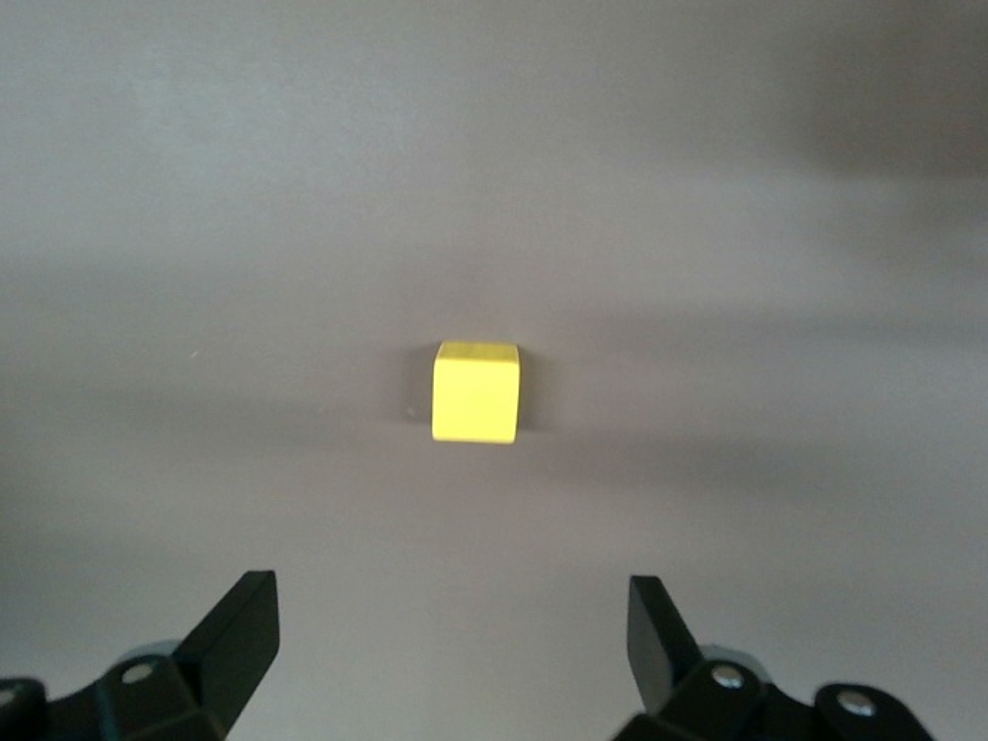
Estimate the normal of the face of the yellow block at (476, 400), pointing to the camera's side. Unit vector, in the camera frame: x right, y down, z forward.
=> [-0.02, 0.26, -0.96]
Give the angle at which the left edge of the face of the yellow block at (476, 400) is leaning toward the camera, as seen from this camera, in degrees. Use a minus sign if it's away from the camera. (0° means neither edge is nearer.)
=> -3
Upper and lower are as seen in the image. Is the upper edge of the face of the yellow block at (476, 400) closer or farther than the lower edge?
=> closer
